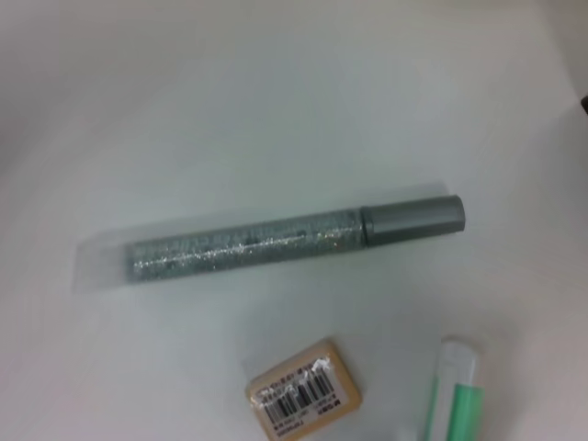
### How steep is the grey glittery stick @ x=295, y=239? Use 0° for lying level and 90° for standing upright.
1 degree

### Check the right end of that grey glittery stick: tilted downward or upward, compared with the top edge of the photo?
up

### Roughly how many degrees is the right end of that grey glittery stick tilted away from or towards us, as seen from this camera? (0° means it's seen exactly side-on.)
4 degrees towards

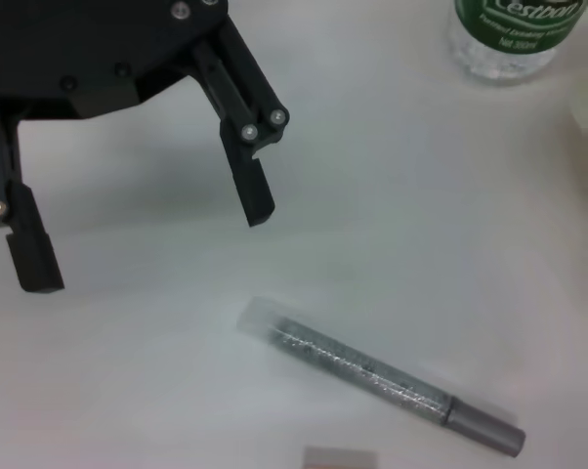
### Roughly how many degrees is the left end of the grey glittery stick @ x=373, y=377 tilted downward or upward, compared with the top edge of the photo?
25 degrees up

